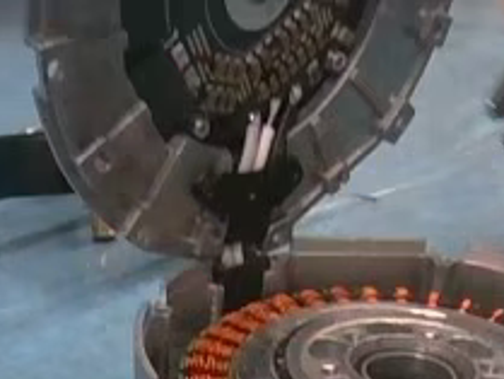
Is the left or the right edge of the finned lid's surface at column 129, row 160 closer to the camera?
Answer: left
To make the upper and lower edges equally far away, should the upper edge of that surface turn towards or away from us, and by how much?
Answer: turn it away from us by 11 deg
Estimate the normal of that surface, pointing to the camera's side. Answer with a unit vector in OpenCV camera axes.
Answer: [0.68, 0.18, -0.71]
